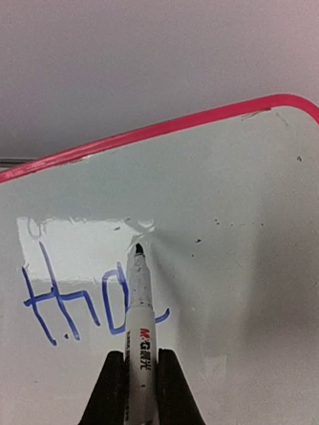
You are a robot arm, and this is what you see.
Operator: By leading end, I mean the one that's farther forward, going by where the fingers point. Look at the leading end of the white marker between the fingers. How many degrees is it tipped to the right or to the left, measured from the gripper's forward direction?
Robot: left by 1°
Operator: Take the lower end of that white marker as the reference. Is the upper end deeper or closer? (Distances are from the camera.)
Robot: deeper
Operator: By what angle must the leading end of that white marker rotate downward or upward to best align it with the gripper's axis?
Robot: turn it up by 6°
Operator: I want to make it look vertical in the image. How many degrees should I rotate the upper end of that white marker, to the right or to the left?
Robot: turn it right by 1°
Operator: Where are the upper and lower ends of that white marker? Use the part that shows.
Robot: column 138, row 243 and column 142, row 424
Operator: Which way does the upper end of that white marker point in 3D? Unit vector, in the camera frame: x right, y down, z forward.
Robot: [-0.07, -0.40, 0.91]
